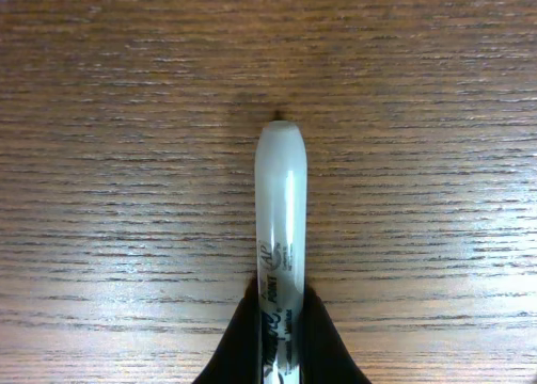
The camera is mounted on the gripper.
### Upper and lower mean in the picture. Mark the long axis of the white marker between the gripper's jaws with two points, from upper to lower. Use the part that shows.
(x=280, y=121) and (x=279, y=383)

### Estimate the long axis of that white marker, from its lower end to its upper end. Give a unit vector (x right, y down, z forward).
(-0.01, -0.95, -0.30)

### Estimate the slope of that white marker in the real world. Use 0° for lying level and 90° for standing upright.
8°.

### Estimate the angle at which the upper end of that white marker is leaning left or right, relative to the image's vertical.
0°.

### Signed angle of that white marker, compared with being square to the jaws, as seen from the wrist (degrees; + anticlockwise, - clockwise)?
0

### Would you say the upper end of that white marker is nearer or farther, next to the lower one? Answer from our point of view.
Nearer.

